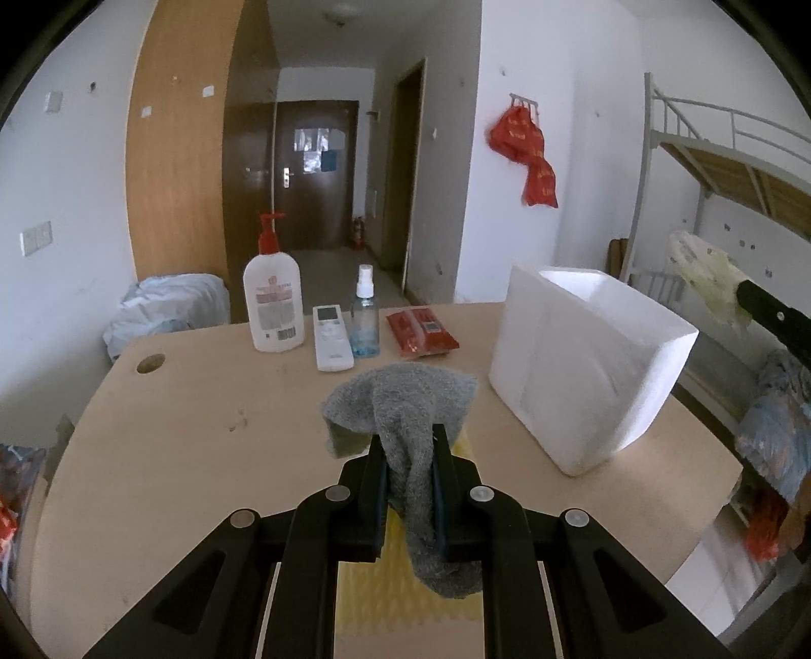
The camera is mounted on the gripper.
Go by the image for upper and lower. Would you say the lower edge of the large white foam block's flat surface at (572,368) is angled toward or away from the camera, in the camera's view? Away.
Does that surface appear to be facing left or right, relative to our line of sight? Left.
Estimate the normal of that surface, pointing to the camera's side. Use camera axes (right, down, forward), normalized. (-0.93, 0.11, -0.34)
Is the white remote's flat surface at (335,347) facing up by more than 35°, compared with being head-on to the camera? Yep.
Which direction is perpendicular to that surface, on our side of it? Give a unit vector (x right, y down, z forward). (0.05, -0.87, -0.48)
